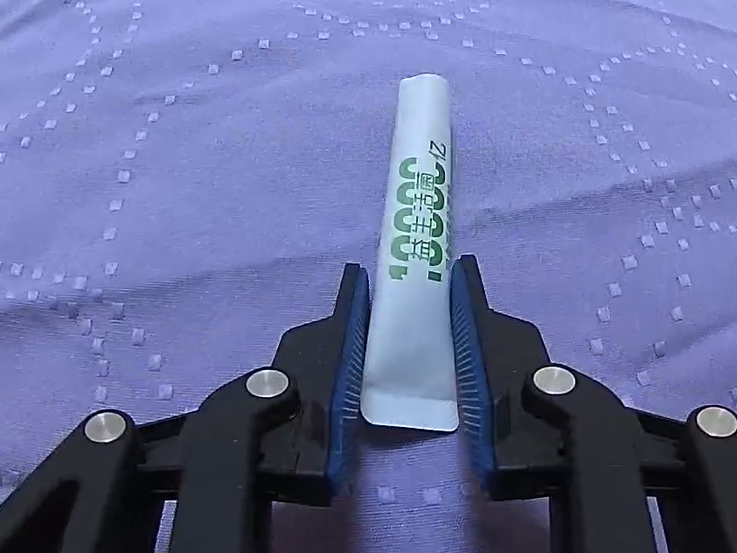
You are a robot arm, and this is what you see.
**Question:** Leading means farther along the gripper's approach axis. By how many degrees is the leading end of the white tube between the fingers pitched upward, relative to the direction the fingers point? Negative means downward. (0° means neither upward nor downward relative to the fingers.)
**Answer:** 38

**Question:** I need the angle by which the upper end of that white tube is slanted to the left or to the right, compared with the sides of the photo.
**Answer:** right by 3 deg

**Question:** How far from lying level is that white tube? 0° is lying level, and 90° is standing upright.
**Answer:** 2 deg

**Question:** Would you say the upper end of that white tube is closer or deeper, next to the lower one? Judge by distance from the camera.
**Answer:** deeper

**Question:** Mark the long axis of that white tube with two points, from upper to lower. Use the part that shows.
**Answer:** 426,74 and 405,430

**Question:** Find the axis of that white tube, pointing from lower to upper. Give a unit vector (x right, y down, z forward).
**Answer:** x=0.10, y=-0.92, z=0.39

